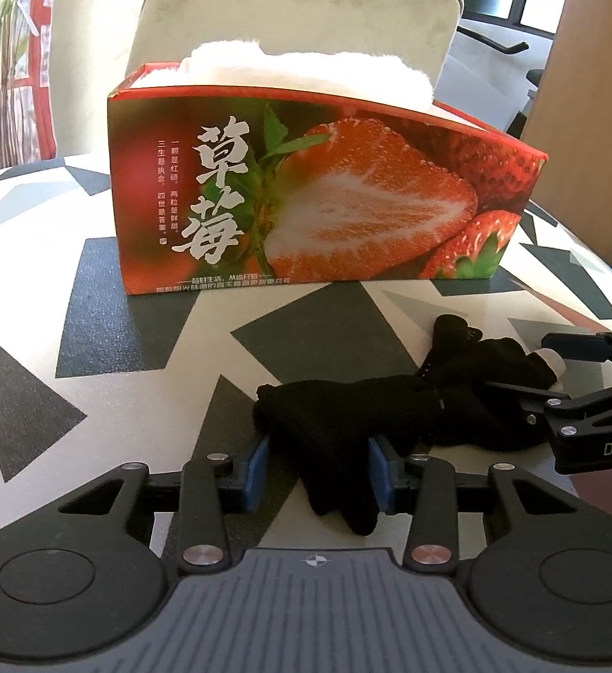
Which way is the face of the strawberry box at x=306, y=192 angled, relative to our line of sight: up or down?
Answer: Down
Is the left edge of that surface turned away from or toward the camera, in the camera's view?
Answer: Toward
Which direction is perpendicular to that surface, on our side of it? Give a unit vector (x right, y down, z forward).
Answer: x=0.29, y=0.69, z=-0.66
